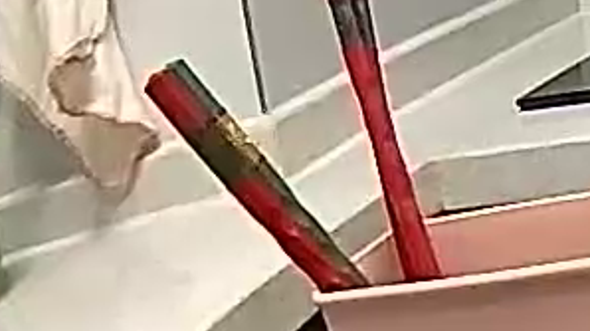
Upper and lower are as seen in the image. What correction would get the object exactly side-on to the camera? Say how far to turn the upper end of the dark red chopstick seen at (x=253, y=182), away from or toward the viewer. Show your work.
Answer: Ends: upper (x=158, y=69); lower (x=351, y=295)
Axis, lower to upper (right, down, forward): x=-0.66, y=-0.75, z=-0.07
Result: turn it 3° away from the viewer
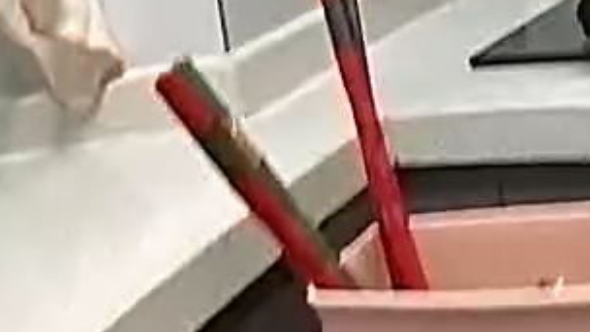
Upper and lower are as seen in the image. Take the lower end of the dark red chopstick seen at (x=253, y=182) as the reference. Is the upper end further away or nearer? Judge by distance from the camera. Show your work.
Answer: Ends: upper (x=170, y=67); lower (x=339, y=295)
Axis, lower to upper (right, down, forward): x=-0.60, y=-0.78, z=-0.19
Result: nearer
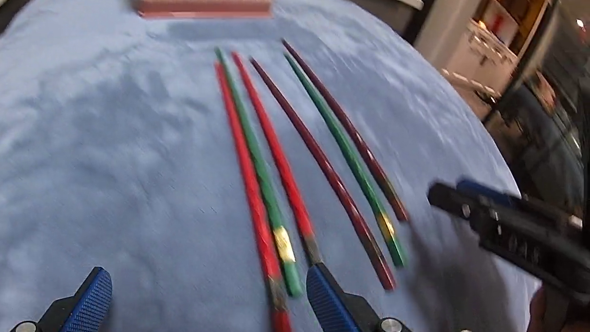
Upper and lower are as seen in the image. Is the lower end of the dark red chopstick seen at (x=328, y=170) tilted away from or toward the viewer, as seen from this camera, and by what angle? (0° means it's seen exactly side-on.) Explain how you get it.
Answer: Ends: lower (x=391, y=289); upper (x=251, y=59)
Axis, upper to lower (right, down, forward): x=0.45, y=0.77, z=-0.46
Result: 29° toward
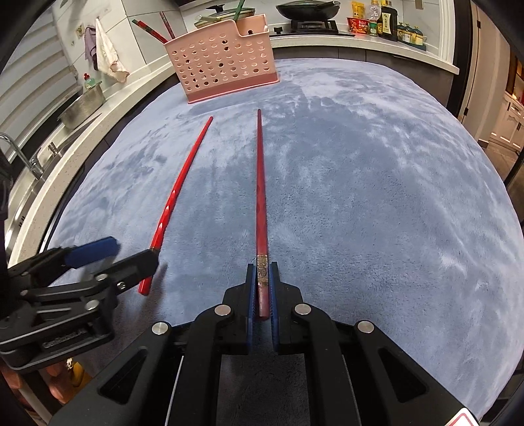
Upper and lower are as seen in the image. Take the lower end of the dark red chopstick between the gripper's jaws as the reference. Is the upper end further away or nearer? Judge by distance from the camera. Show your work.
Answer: Ends: upper (x=259, y=109); lower (x=263, y=319)
Axis, lower to upper (right, down, forward): x=-0.02, y=-0.80, z=0.60
Result: further away
